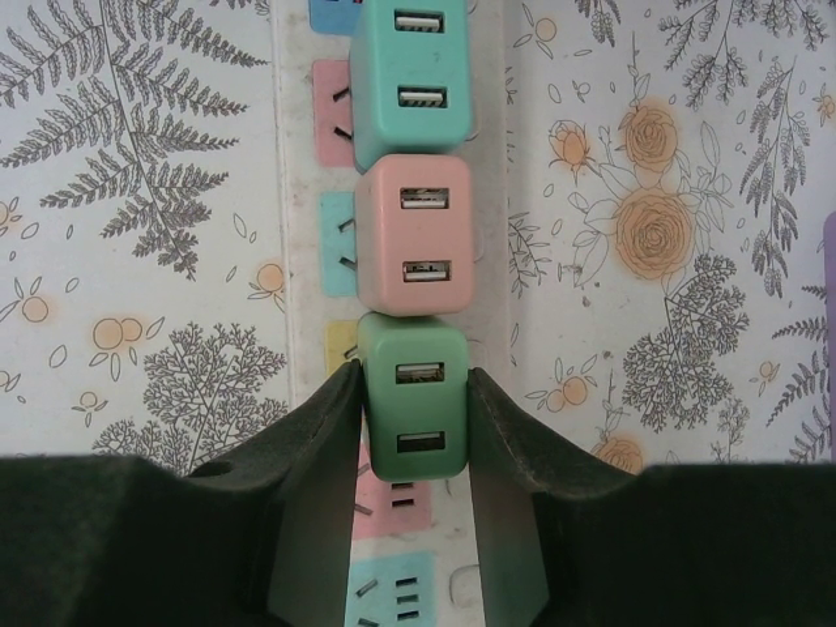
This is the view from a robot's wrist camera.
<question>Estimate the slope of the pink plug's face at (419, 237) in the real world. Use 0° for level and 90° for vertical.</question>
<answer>1 degree</answer>
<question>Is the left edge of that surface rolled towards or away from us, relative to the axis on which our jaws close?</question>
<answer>towards</answer>
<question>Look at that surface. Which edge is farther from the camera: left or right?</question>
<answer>right</answer>
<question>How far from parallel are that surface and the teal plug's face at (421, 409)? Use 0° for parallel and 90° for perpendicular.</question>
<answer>2 degrees</answer>
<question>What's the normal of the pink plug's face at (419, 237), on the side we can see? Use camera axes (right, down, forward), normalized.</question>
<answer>x=0.23, y=0.07, z=-0.97</answer>
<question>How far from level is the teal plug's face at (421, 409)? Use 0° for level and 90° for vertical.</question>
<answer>1 degree</answer>
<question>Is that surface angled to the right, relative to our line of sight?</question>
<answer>yes</answer>
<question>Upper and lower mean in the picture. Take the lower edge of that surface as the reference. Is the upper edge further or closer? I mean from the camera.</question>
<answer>closer</answer>
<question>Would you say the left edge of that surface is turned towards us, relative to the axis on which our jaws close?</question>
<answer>yes</answer>
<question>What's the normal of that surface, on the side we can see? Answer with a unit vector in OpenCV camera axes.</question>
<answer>x=0.21, y=0.09, z=-0.97</answer>
